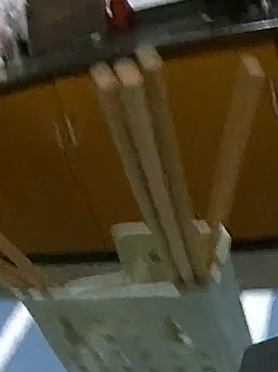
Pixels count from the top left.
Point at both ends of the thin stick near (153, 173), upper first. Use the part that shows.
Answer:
(124, 60) and (188, 284)
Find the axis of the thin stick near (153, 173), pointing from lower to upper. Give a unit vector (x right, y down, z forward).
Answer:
[-0.23, -0.67, -0.70]
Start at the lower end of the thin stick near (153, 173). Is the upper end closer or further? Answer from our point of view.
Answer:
closer
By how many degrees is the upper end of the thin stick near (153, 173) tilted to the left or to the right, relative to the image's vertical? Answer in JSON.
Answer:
{"direction": "left", "degrees": 16}
